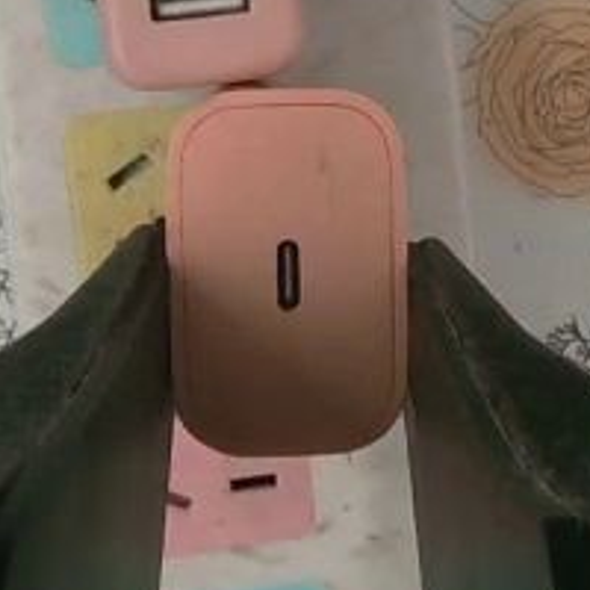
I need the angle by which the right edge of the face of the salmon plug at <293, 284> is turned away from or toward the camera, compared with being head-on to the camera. 3 deg away
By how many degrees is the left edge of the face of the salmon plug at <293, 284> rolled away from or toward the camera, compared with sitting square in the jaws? 4 deg toward
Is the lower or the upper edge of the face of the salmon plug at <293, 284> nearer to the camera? Upper
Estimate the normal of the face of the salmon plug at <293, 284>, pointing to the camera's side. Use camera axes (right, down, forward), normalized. (0.05, 0.19, -0.98)
